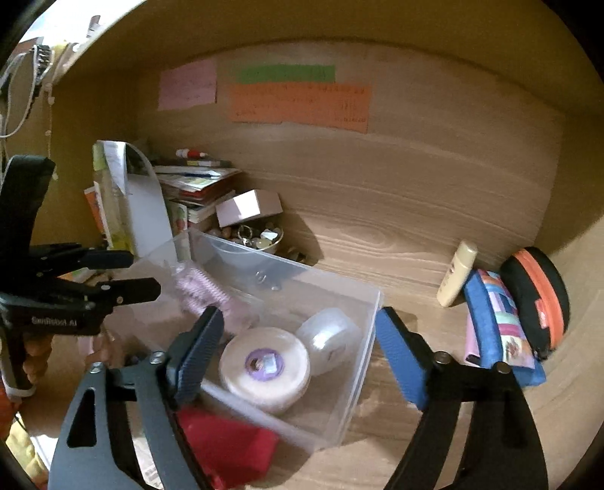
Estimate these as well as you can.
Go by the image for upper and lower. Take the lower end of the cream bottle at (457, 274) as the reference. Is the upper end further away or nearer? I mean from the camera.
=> nearer
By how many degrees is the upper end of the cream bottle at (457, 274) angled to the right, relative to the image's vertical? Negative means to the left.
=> 25
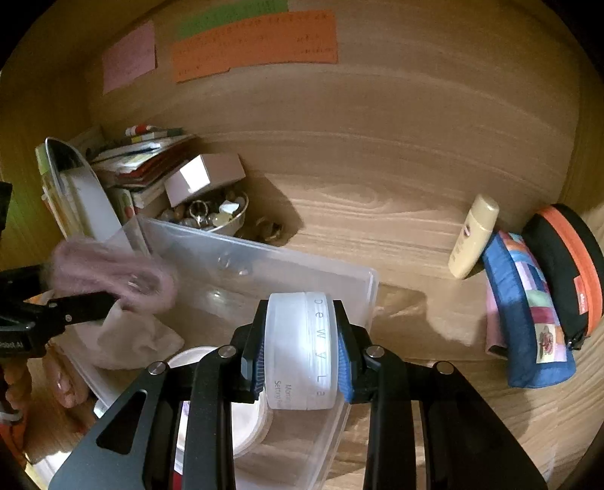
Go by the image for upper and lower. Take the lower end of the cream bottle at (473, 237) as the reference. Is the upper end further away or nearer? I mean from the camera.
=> nearer
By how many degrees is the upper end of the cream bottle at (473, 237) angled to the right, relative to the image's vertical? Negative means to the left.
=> 24
